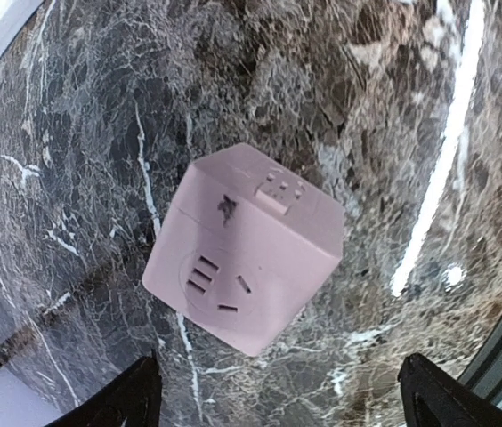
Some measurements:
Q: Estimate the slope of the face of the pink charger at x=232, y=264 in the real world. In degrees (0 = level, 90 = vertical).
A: 1°
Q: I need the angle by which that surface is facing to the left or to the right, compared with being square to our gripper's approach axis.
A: 11° to the left
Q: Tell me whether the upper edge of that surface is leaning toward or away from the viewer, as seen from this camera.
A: Toward the viewer
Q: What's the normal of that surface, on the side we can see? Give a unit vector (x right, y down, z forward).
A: (-0.28, 0.33, -0.90)
